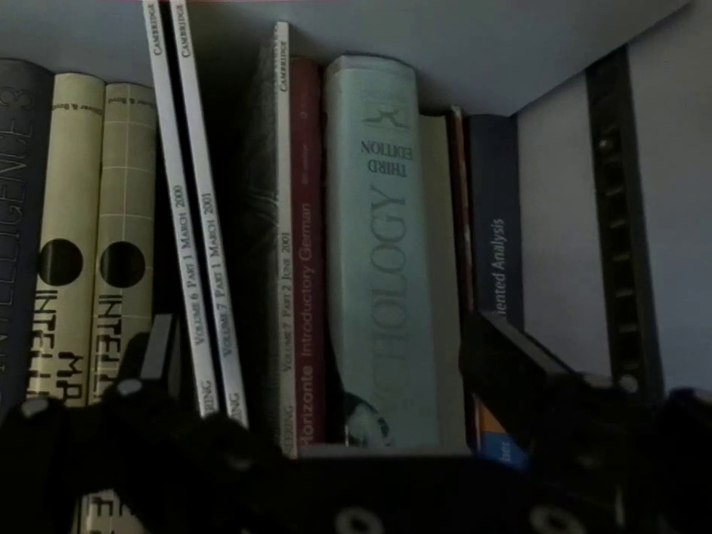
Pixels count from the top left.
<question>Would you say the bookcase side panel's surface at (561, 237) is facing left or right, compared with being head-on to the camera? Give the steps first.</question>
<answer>Normal (right, down, forward): x=-0.92, y=-0.09, z=-0.38
Result: Left.</answer>
